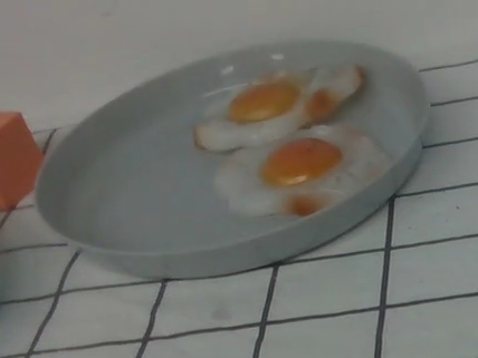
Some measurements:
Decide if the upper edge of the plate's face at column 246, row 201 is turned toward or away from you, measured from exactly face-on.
Away.
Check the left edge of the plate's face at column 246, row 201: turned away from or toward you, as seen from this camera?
Away.
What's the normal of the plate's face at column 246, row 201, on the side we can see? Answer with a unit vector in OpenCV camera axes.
(-0.35, -0.79, -0.51)
